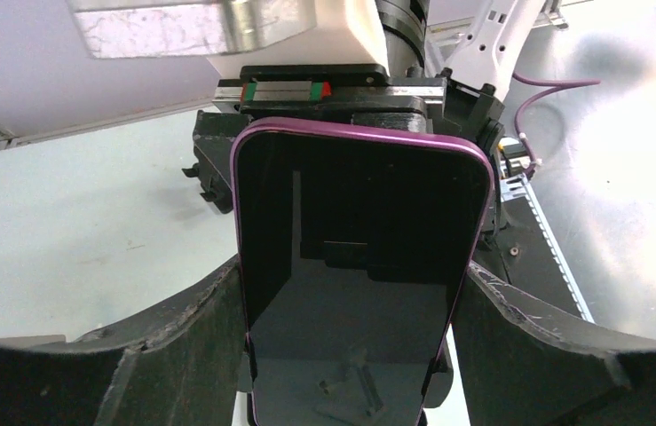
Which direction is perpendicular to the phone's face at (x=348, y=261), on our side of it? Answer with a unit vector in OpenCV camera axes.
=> x=-0.09, y=0.53, z=-0.85
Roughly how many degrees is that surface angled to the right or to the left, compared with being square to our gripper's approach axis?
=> to the left by 1 degree
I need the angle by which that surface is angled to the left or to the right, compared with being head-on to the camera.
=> to the left by 3 degrees
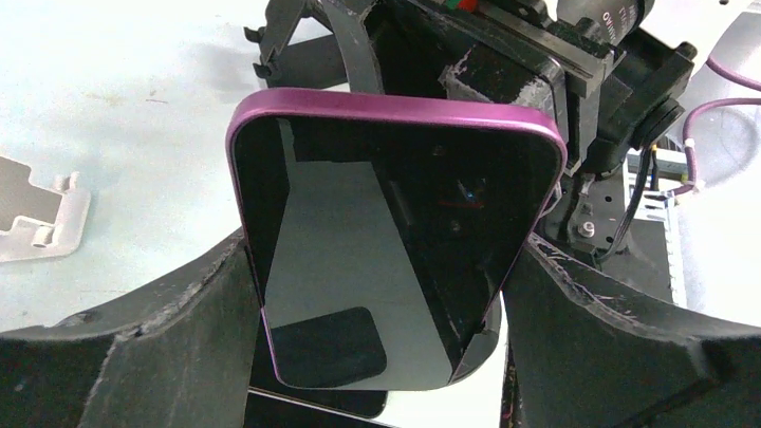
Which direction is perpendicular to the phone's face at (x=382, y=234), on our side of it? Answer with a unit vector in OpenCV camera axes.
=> x=0.00, y=0.71, z=-0.71
